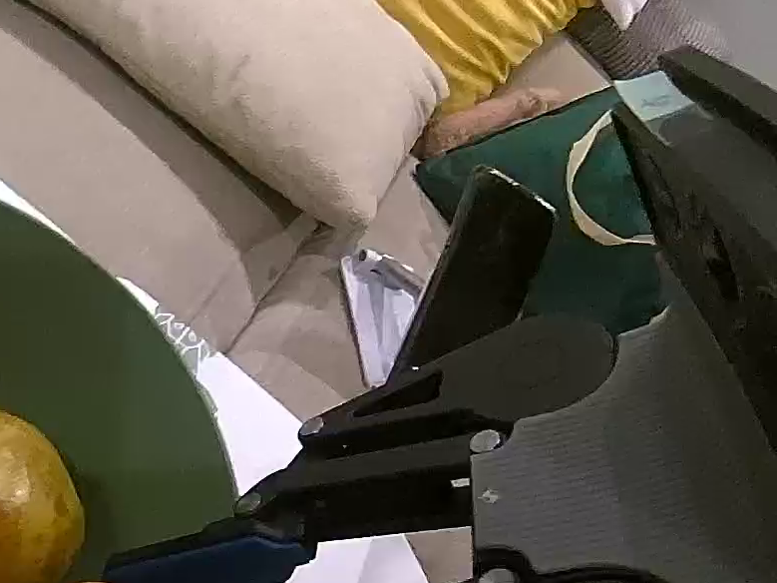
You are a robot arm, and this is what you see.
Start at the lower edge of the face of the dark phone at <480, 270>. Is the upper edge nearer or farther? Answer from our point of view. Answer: Nearer
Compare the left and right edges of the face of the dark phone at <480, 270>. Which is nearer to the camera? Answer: Left
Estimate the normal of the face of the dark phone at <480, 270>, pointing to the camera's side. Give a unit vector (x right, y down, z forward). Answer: x=0.43, y=0.33, z=-0.84
